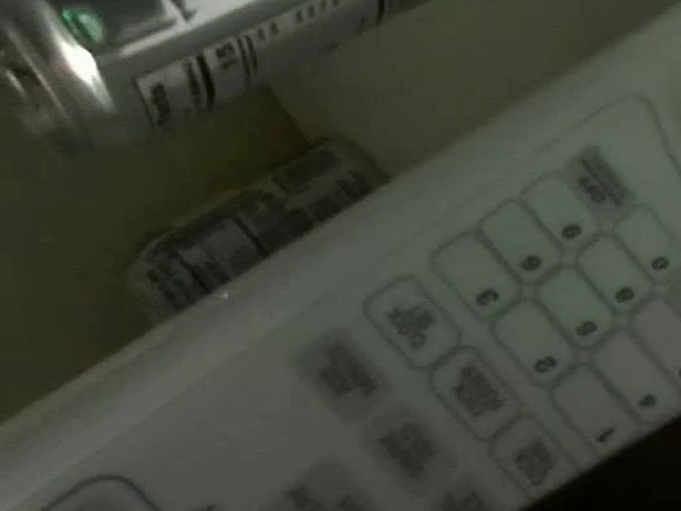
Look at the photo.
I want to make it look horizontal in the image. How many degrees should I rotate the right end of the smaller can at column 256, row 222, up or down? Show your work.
Ends: right column 367, row 153; left column 131, row 299
Result: Turn it down by 32 degrees.

